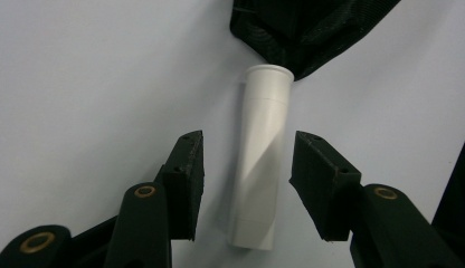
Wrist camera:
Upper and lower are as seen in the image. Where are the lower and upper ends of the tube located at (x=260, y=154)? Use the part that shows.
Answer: (x=250, y=249) and (x=268, y=64)
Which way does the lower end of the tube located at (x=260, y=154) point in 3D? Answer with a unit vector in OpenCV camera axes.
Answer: [-0.12, 0.98, -0.18]
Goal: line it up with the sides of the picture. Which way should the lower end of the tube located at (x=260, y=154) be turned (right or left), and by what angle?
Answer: turn it 6° right
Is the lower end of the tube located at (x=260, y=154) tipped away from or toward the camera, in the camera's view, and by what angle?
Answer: 7° toward the camera
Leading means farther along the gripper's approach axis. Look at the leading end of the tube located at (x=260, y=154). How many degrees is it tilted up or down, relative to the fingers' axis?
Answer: 62° up
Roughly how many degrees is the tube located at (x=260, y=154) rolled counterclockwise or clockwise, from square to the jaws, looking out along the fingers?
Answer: 8° clockwise
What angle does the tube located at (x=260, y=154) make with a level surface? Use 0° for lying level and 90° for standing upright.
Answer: 3°
